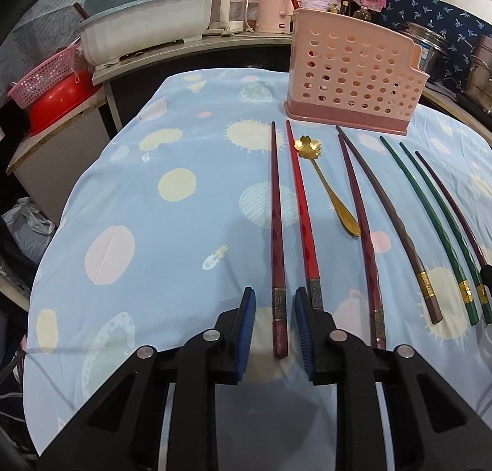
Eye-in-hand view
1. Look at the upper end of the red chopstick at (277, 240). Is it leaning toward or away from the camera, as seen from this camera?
Away.
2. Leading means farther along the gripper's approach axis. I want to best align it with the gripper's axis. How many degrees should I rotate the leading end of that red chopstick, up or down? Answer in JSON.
{"turn": "down", "degrees": 41}
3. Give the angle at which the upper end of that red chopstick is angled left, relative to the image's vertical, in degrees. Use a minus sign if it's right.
2
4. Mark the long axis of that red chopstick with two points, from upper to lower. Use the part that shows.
(273, 121) and (280, 358)
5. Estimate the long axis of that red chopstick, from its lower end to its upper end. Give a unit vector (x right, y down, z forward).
x=0.05, y=-0.83, z=0.55
